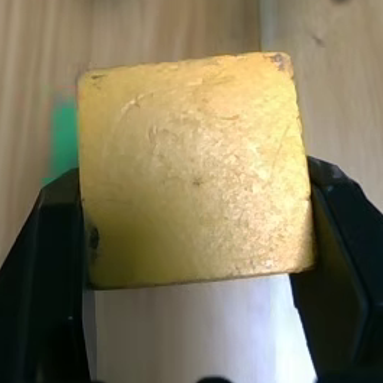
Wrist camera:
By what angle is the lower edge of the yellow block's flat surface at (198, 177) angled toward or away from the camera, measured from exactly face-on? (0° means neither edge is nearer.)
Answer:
toward by 7°
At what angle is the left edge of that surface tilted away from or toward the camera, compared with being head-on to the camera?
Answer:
toward by 4°
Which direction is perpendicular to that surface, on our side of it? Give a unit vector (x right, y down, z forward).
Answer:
[0.05, -0.10, -0.99]
